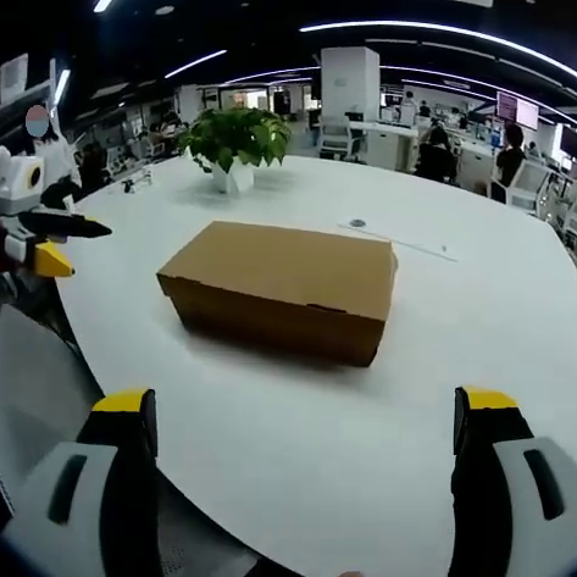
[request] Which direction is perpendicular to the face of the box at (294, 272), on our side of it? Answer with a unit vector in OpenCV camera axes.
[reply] (-0.07, -0.75, -0.66)
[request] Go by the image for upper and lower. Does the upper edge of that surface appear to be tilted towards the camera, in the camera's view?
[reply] no
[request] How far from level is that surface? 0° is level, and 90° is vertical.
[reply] 0°
